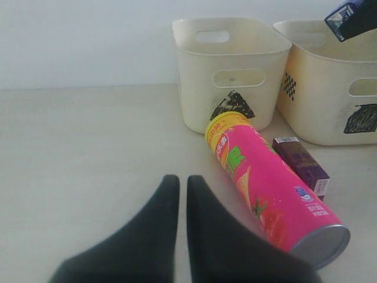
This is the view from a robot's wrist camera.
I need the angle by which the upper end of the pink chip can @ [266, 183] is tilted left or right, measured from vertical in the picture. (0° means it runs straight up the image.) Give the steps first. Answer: Ends: upper [217, 116]; lower [326, 264]
Result: 36° left.
